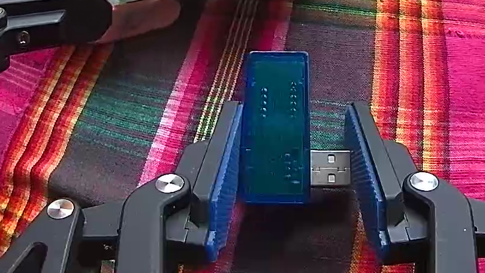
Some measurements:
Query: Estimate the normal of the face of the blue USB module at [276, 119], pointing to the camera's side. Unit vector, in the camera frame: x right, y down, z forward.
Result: x=-0.23, y=-0.30, z=-0.92
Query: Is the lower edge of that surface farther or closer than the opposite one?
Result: Closer.
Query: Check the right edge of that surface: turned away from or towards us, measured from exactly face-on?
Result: Towards.
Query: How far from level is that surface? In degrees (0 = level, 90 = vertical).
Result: 6°.
